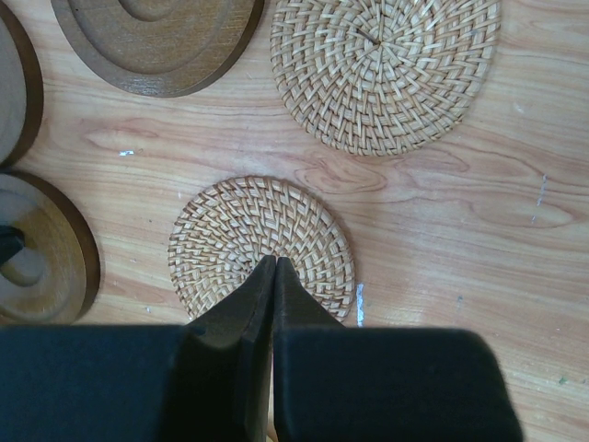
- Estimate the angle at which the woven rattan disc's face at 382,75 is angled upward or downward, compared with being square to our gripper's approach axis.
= 35 deg up
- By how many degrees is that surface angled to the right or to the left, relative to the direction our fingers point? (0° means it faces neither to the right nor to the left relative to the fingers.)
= 17 deg left
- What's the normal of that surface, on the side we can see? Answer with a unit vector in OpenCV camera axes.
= x=-0.23, y=0.24, z=-0.94
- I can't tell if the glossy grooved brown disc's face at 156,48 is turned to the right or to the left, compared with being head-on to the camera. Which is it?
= left
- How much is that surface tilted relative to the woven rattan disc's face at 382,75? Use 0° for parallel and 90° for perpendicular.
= 1 deg
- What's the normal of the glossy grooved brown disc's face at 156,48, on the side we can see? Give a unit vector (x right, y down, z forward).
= x=-0.21, y=0.23, z=-0.95
